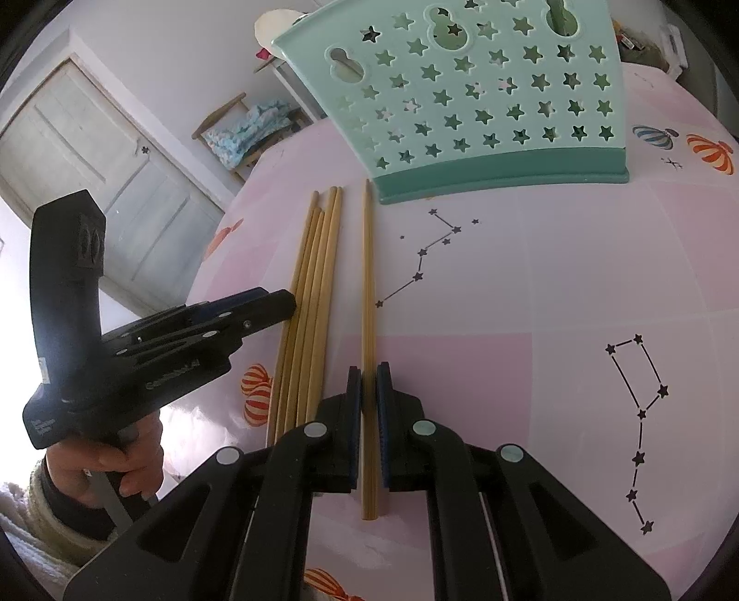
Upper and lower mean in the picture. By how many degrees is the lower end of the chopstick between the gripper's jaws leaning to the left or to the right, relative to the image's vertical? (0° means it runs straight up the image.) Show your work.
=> Ends: lower column 369, row 519; upper column 368, row 180
Result: 0°.
